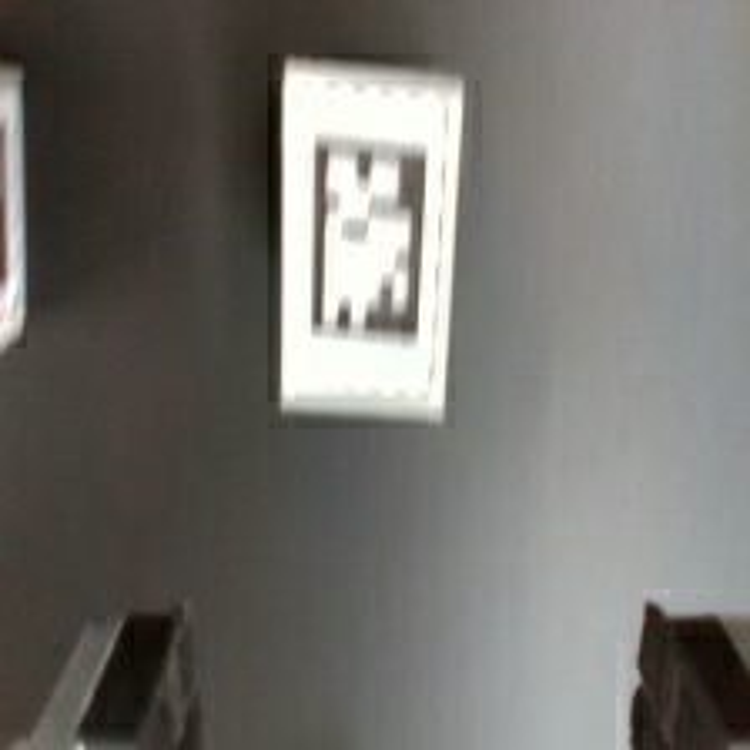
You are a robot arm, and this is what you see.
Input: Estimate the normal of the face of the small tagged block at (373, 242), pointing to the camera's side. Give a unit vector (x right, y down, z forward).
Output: x=0.01, y=0.31, z=-0.95
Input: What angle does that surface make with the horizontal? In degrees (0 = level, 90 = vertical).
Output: 2°
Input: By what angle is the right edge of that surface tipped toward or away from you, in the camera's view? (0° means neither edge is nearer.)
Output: 1° away
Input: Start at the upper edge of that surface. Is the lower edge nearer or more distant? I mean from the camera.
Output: More distant
